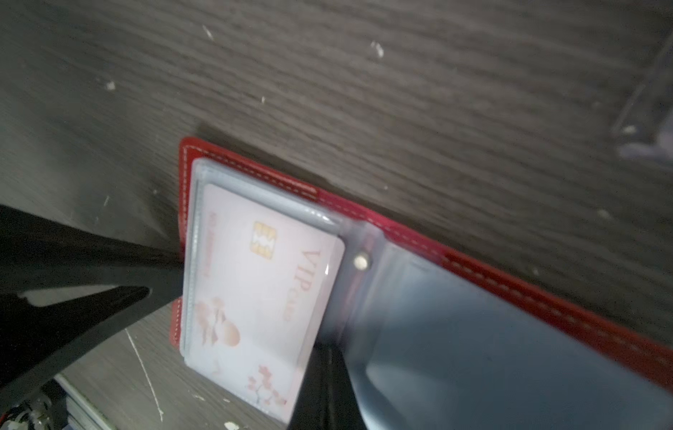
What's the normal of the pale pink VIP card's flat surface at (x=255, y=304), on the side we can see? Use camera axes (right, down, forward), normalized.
x=-0.27, y=0.21, z=-0.94

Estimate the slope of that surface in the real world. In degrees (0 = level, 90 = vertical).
5°.

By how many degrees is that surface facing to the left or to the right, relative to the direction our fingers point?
Left by 18°.

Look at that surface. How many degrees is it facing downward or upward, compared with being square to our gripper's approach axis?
Up by 14°.

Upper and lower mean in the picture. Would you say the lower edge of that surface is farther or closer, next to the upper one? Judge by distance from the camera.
Farther.

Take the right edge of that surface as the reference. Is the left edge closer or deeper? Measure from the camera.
Deeper.

